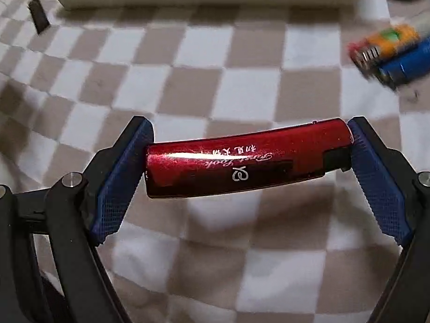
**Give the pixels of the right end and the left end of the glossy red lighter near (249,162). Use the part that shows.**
(352,137) and (144,177)

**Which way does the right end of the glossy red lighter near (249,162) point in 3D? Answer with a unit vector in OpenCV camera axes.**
[0.99, -0.17, 0.01]

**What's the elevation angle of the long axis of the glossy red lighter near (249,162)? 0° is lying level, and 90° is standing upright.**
13 deg

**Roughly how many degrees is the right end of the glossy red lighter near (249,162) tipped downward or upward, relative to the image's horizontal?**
11 deg up

